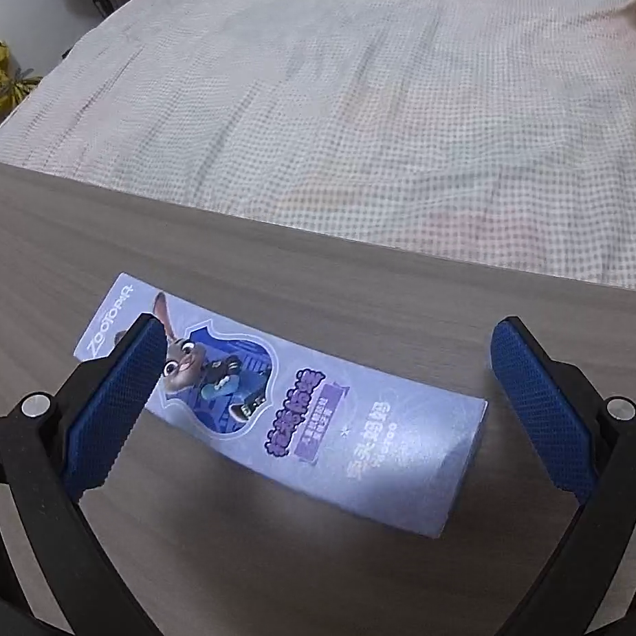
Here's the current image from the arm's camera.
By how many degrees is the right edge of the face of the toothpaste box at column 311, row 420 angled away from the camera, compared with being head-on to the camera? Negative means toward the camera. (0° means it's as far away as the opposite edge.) -15
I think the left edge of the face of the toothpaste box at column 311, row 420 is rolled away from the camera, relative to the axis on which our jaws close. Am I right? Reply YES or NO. YES
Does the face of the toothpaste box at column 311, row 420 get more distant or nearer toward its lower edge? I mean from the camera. nearer
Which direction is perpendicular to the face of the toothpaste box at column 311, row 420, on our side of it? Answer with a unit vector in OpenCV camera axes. [-0.25, -0.38, -0.89]
